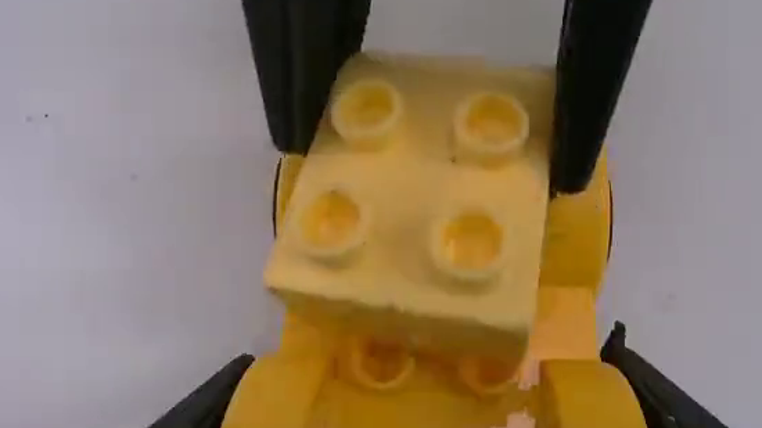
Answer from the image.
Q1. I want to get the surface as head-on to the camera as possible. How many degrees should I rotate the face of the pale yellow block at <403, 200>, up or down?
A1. Turn it 23° down.

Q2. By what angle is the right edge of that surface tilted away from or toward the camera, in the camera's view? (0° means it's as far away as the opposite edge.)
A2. 5° toward the camera.

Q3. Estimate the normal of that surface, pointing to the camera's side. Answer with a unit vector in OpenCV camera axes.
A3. x=-0.11, y=-0.36, z=-0.93

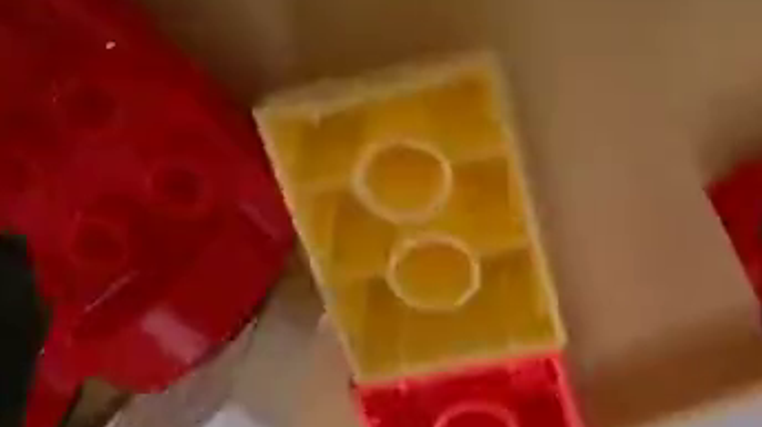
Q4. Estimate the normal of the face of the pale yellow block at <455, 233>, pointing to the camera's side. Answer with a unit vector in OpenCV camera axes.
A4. x=-0.05, y=0.57, z=-0.82

